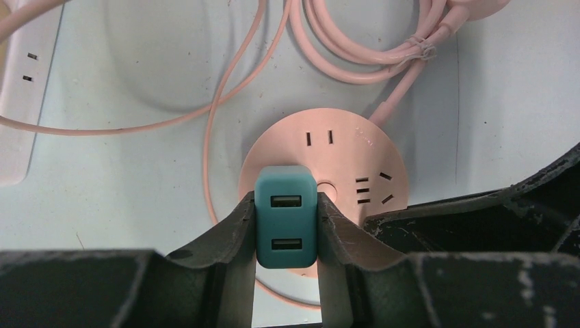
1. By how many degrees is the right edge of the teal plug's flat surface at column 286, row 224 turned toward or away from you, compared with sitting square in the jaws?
away from me by 3°
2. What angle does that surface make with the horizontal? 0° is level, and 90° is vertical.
5°
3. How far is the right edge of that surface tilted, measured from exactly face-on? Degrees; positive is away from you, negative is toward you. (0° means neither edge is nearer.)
2
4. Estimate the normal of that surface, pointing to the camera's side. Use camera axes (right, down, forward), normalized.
[0.05, -0.03, -1.00]
